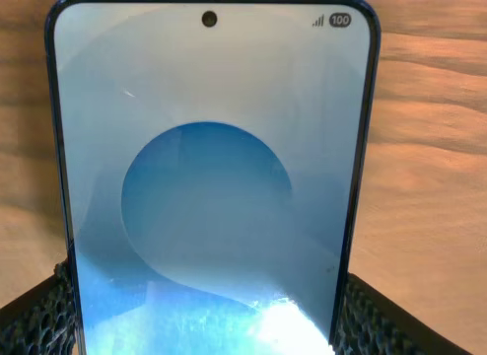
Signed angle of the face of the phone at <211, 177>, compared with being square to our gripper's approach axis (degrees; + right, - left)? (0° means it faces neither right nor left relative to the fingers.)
0
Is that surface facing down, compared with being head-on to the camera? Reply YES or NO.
YES
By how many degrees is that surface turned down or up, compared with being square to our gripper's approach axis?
Up by 12 degrees.
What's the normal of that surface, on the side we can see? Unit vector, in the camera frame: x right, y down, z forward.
x=0.09, y=0.24, z=-0.97
